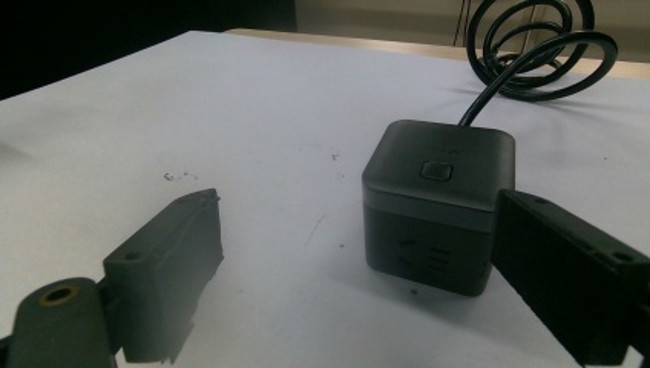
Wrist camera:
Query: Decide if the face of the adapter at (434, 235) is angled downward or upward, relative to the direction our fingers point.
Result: downward
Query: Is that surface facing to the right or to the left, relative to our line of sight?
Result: to the left
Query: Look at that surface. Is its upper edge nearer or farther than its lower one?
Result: nearer
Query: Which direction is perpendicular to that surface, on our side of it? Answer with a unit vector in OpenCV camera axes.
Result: [-0.40, 0.60, -0.69]
